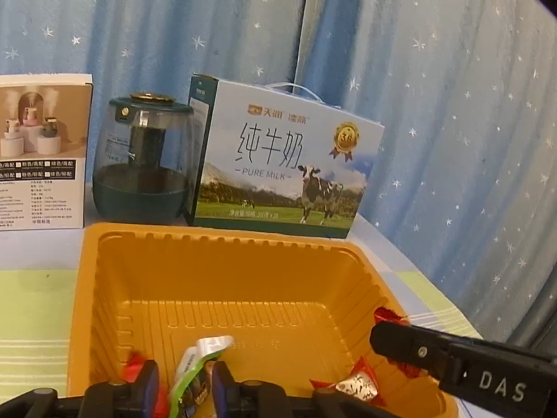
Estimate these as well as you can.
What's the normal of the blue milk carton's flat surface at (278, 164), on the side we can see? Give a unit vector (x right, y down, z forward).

[0.44, 0.41, -0.80]

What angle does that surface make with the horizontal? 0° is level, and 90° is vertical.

87°

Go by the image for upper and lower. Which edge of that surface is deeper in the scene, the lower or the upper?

lower

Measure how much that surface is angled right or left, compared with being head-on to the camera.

28° right

